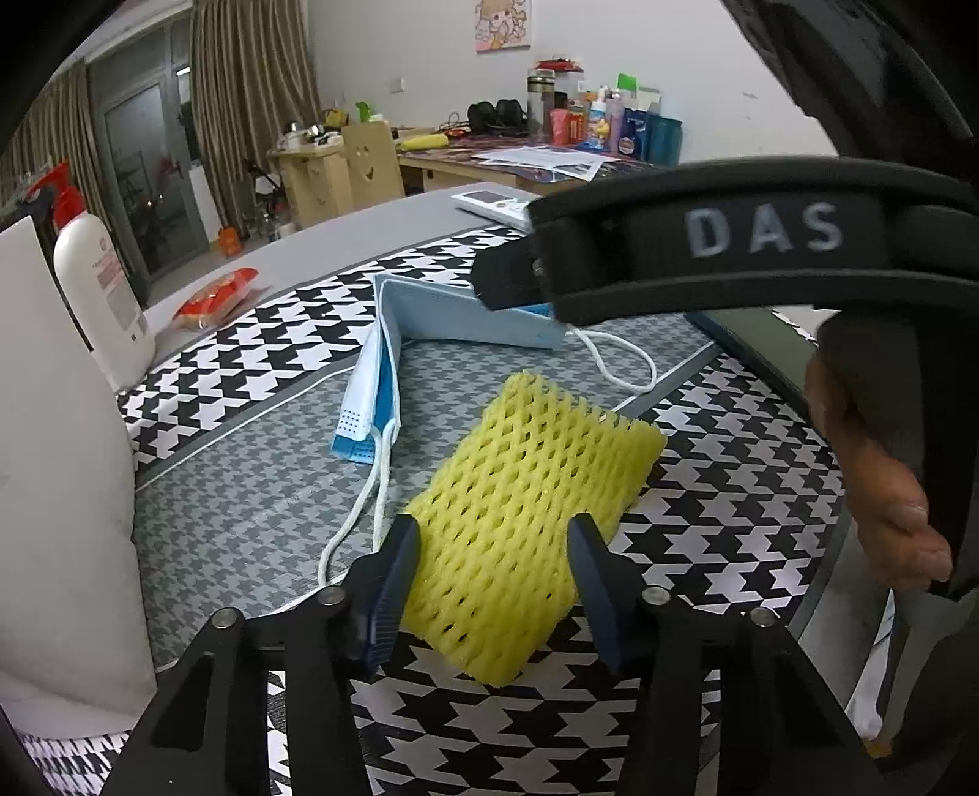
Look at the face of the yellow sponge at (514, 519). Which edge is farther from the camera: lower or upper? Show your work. Normal (right, down, forward): (0.02, -0.67, -0.74)
Result: the upper edge
